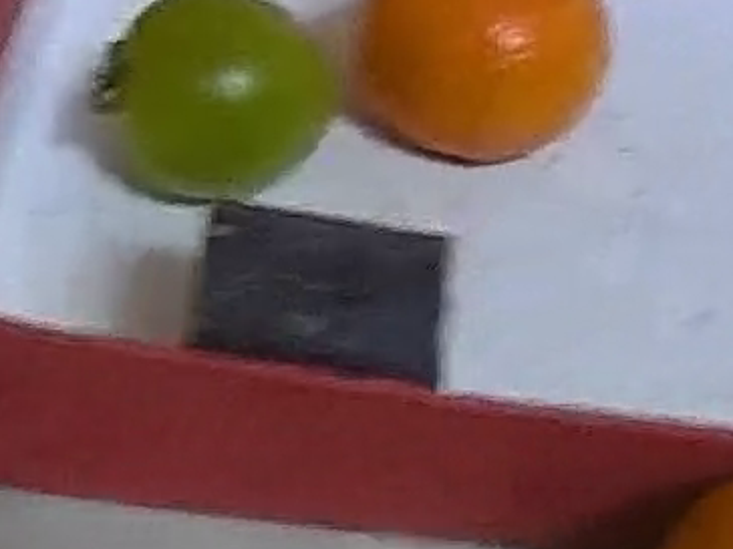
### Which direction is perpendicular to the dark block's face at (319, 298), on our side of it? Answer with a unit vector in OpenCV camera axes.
(0.09, -0.48, -0.87)

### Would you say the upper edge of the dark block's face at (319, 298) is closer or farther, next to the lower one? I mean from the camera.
farther

